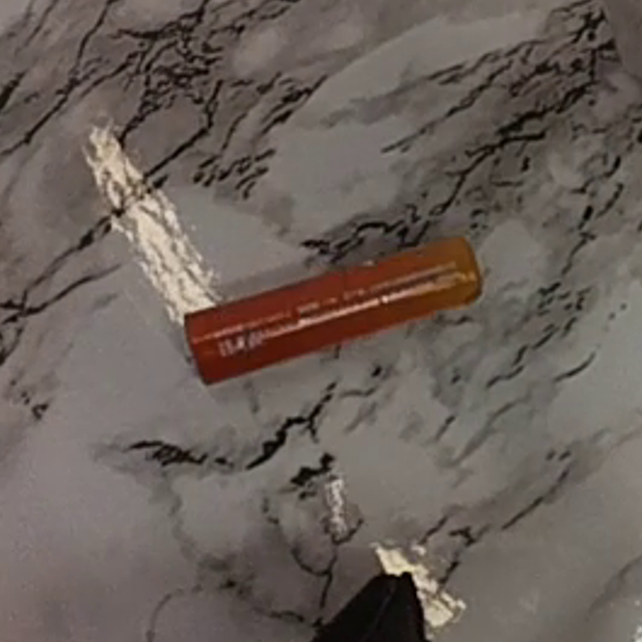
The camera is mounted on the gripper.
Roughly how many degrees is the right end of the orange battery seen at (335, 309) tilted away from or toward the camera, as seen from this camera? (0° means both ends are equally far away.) 5° away from the camera
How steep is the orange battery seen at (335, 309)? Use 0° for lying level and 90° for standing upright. 3°
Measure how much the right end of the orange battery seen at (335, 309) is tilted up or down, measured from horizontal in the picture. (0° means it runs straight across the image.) 17° up
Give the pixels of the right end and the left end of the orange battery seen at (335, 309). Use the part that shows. (477, 264) and (192, 353)
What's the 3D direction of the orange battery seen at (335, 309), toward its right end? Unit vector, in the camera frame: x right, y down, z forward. [0.95, -0.30, 0.07]
